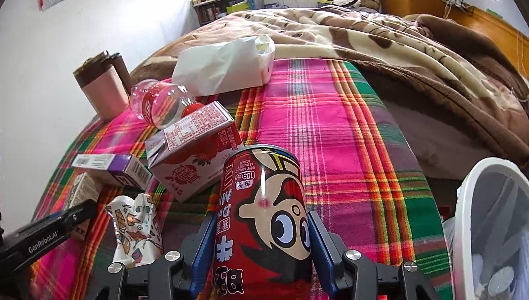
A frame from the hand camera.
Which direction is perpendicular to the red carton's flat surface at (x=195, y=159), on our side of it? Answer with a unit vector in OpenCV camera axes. [0.51, 0.54, -0.67]
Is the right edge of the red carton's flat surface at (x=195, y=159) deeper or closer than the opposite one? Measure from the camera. Deeper.
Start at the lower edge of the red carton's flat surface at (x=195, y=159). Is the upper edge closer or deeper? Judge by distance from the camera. Closer.
